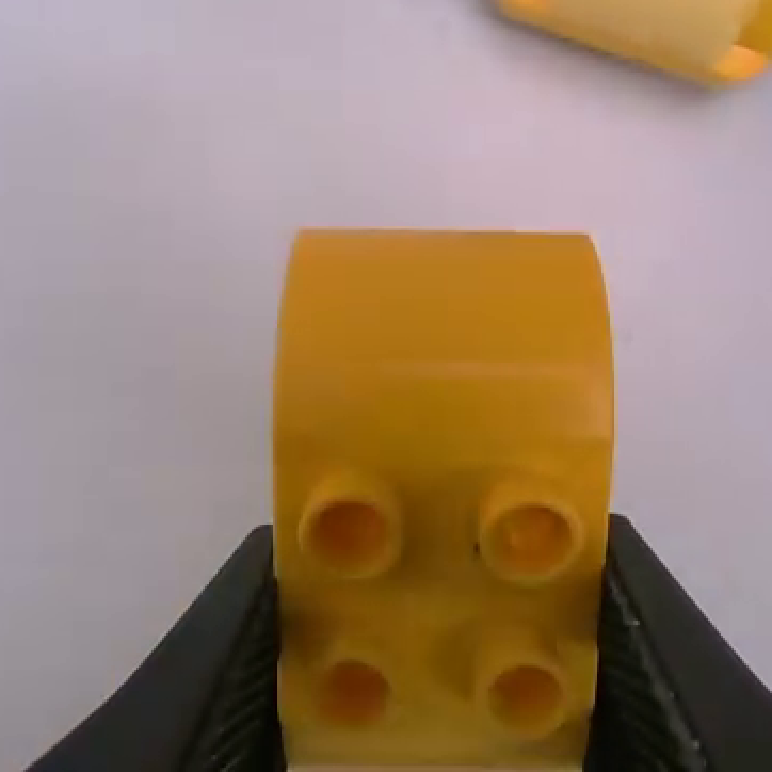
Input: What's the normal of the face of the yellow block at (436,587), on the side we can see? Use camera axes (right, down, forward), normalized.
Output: x=-0.07, y=0.26, z=-0.96
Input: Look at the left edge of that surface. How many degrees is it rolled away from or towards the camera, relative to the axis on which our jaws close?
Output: 1 degree away
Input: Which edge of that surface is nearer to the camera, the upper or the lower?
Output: upper
